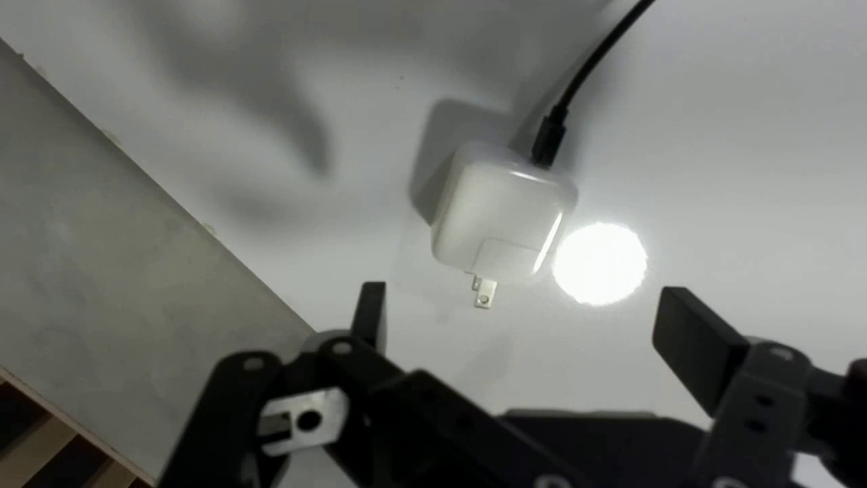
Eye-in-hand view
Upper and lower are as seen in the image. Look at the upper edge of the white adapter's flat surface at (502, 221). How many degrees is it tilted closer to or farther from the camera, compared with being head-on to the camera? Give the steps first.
Normal (right, down, forward): (-0.06, 0.44, -0.89)
Result: 24° closer to the camera
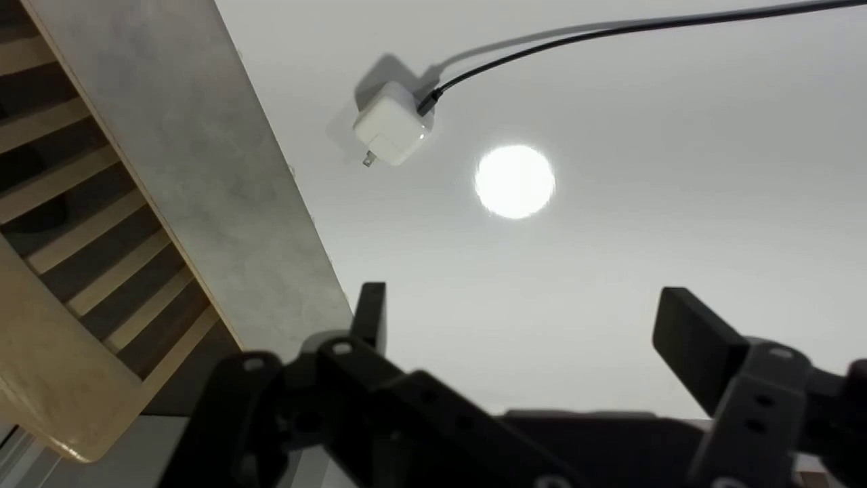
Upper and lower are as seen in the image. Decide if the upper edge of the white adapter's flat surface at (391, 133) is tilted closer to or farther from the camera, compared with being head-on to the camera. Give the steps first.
Normal (right, down, forward): (-0.14, 0.63, -0.77)
Result: closer to the camera
